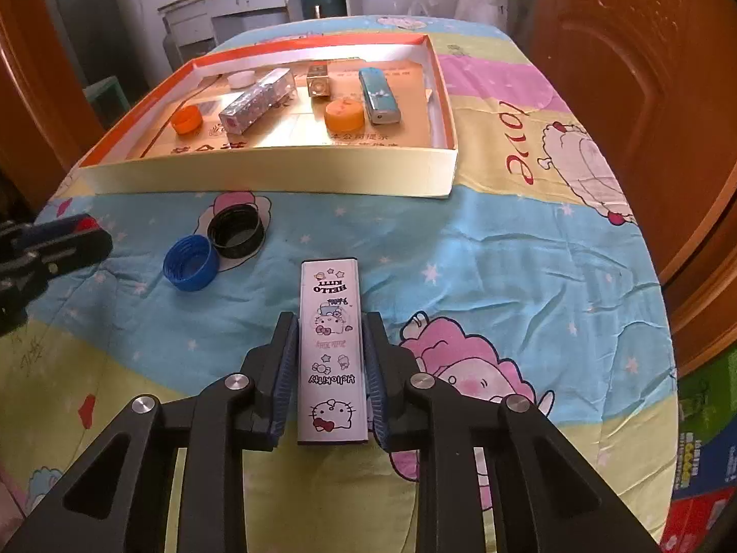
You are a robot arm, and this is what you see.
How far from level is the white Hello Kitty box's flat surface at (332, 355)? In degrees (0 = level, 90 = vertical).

5°.

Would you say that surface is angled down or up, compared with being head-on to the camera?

Up.

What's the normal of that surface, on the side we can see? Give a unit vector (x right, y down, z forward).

(0.03, -0.47, -0.88)

